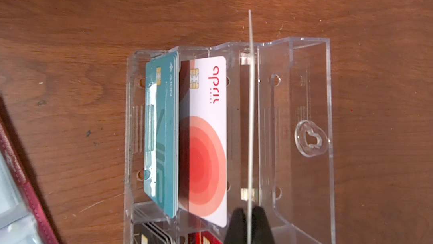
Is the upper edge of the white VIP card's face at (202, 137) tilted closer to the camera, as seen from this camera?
yes
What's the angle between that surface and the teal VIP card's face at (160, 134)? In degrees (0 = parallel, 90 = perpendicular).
15°
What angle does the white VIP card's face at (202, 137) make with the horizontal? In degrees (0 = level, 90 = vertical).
55°
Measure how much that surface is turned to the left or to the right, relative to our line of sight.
to the left by 44°
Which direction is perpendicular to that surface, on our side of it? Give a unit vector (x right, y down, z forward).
x=-0.66, y=0.09, z=-0.75
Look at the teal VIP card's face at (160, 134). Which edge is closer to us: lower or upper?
the upper edge
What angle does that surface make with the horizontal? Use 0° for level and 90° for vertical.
70°
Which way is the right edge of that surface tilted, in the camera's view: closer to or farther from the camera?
closer to the camera
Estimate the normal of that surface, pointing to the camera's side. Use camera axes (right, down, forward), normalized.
x=-0.83, y=0.07, z=-0.55
